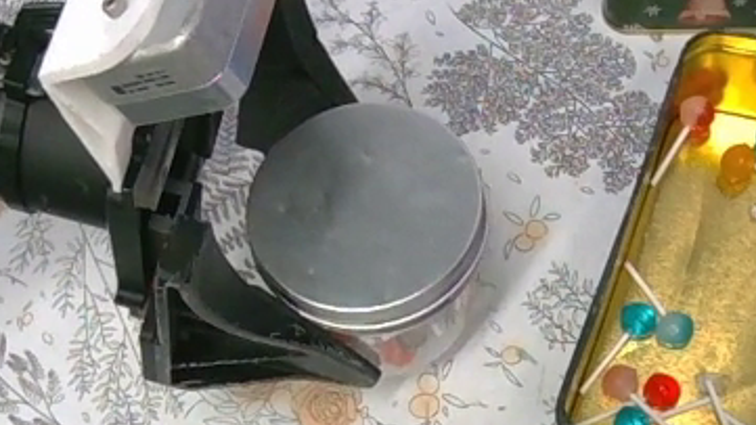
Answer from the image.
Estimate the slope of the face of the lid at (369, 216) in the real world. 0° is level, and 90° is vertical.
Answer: 6 deg
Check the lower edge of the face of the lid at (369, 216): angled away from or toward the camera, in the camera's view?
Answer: toward the camera
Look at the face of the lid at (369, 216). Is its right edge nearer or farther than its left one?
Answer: nearer
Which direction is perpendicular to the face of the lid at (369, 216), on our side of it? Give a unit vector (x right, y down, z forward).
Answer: (-0.11, -0.50, -0.86)
